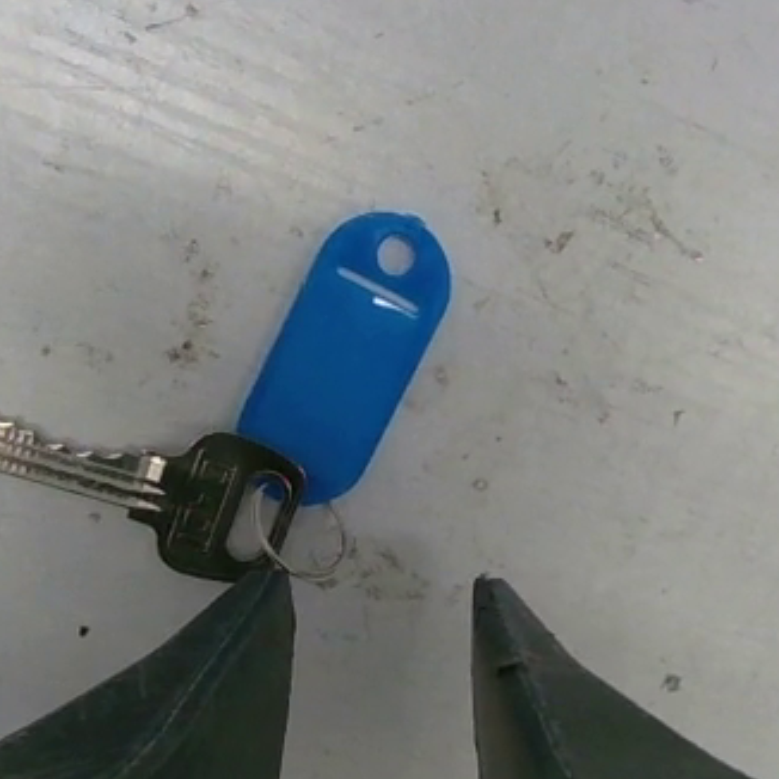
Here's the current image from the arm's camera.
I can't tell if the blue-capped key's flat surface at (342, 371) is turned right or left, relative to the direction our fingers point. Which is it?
right
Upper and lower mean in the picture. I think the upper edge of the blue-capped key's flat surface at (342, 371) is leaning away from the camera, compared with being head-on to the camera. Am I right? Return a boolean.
false
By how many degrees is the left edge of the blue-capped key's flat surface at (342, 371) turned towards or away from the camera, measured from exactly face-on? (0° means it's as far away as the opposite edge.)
6° towards
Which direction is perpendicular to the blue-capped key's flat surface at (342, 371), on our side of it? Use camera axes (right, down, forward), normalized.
x=0.14, y=0.16, z=-0.98
